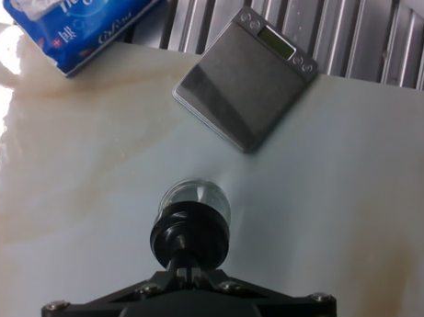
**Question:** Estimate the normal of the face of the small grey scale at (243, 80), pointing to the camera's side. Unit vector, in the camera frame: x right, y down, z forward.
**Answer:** x=0.06, y=-0.08, z=-1.00

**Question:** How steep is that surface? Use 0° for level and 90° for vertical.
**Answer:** 1°

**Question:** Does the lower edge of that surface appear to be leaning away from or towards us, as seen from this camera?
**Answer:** towards

